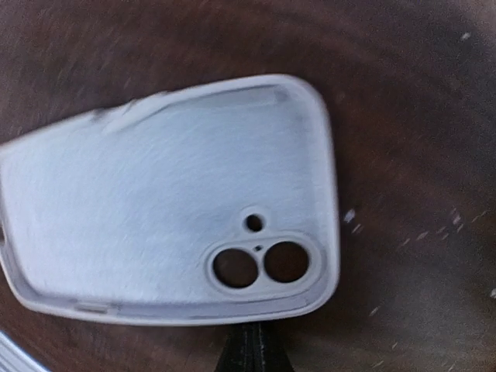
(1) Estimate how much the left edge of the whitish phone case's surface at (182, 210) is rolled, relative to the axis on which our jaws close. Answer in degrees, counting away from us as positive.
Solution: 1
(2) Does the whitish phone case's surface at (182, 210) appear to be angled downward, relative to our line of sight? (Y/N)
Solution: Y
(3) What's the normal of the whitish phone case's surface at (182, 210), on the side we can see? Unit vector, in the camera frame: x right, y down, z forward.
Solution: (-0.04, 0.15, -0.99)
